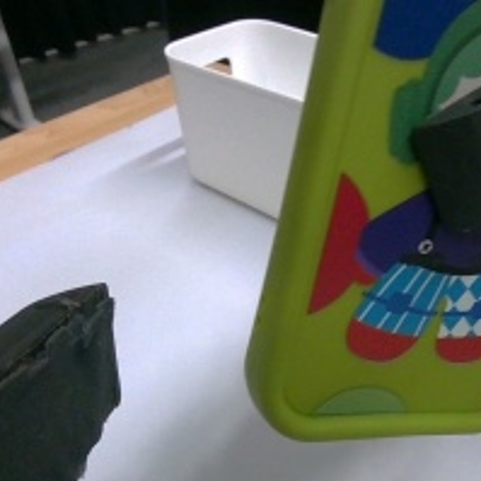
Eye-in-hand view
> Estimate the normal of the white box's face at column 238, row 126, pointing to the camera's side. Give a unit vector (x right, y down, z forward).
[-0.64, 0.53, -0.56]
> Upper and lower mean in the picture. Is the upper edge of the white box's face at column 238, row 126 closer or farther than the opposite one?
closer
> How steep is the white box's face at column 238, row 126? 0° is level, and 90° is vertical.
87°
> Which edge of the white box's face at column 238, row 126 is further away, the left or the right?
left
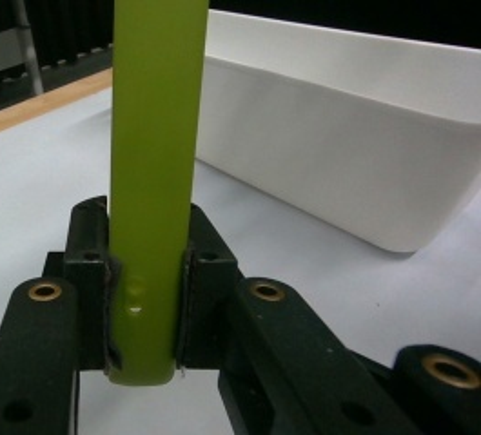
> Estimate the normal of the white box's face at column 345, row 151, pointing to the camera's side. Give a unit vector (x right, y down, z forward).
[-0.62, 0.49, -0.61]
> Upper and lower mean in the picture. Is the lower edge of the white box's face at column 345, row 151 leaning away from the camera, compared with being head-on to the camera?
yes
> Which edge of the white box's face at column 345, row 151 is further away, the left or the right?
left
